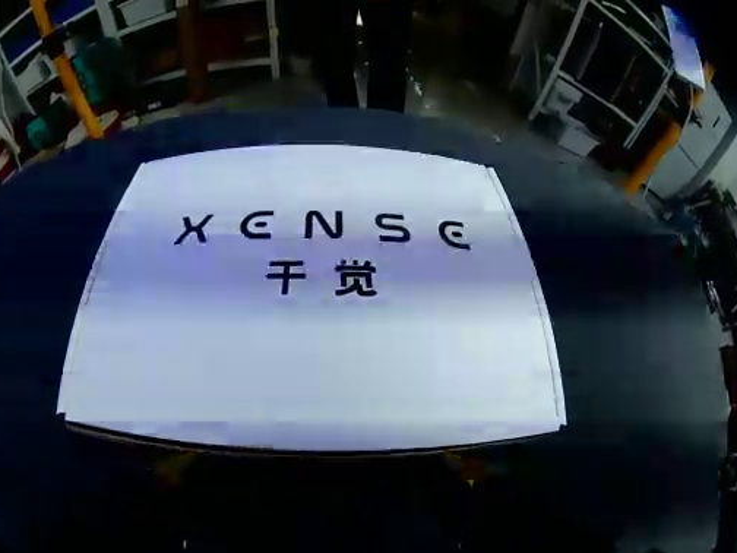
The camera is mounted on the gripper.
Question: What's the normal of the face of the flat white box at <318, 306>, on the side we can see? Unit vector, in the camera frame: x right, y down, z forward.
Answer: x=0.14, y=-0.54, z=-0.83

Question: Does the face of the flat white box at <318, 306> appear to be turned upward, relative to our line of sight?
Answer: yes

